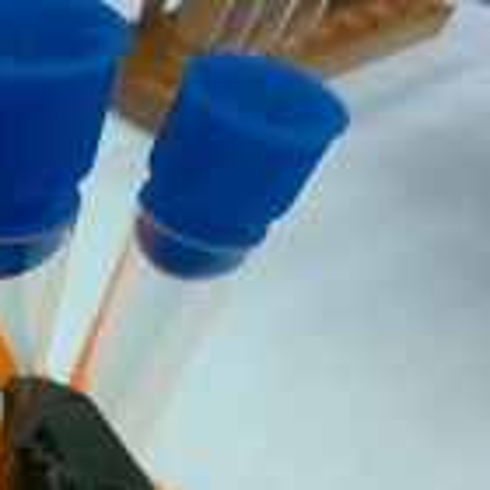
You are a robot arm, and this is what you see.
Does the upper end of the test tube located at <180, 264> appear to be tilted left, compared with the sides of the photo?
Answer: nope
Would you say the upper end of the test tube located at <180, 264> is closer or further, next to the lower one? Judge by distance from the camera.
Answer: closer
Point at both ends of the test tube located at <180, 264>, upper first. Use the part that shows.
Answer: <279, 64> and <95, 435>
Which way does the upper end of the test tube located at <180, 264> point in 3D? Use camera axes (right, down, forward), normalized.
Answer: (0.37, -0.73, -0.57)
